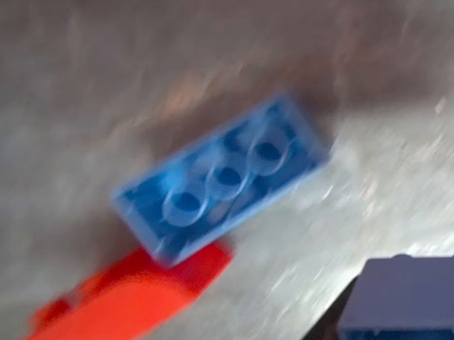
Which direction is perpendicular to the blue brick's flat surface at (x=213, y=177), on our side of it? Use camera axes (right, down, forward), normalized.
x=-0.40, y=0.21, z=-0.89
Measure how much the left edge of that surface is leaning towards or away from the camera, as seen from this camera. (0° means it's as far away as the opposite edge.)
away from the camera by 25 degrees
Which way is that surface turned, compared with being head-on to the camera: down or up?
down
